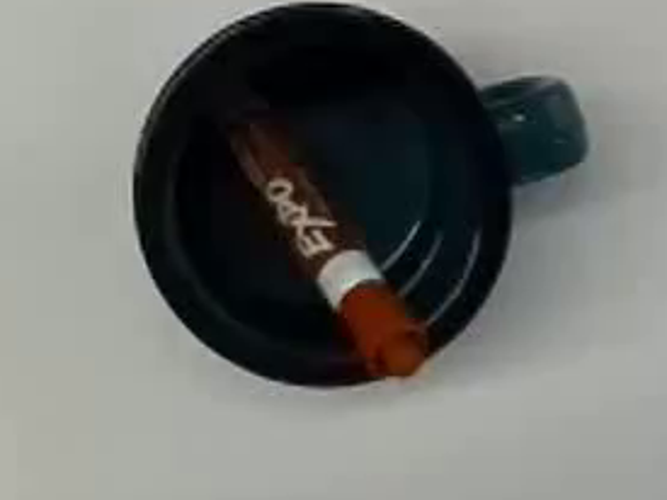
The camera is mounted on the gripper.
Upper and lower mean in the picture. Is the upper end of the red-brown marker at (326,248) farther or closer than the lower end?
farther
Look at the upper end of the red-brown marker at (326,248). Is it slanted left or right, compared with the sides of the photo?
left
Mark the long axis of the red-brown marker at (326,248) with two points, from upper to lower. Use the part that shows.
(236,119) and (413,374)
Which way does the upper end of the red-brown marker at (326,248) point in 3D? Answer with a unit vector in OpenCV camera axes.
(-0.43, -0.63, 0.65)
